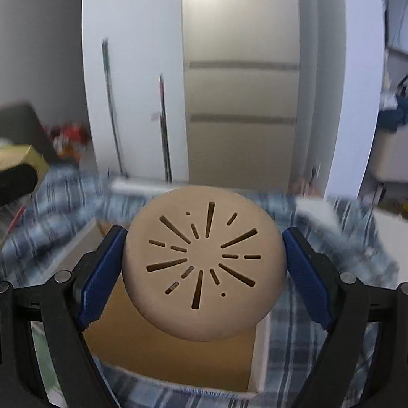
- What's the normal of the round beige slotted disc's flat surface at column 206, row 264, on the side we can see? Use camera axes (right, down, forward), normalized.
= (0.03, -0.55, -0.84)
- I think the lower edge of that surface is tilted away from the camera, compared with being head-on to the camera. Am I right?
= No.
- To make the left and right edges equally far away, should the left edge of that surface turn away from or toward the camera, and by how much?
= Turn it 3° away from the camera.
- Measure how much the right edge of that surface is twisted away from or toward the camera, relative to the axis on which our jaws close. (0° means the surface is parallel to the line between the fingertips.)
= 1° away from the camera.
